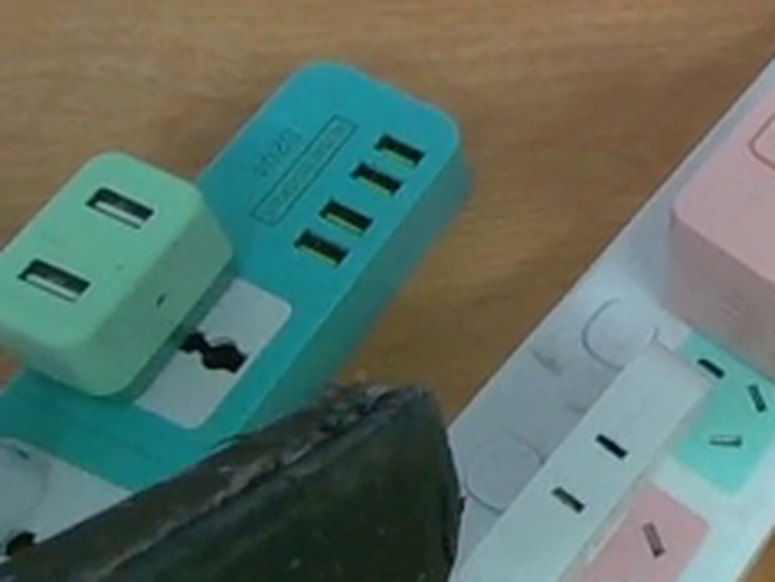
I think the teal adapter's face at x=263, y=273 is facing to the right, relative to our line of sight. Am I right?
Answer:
nope
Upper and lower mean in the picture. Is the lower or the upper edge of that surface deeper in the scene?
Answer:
the upper edge
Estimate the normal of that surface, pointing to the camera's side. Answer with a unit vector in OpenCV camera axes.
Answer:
[-0.10, -0.36, -0.93]
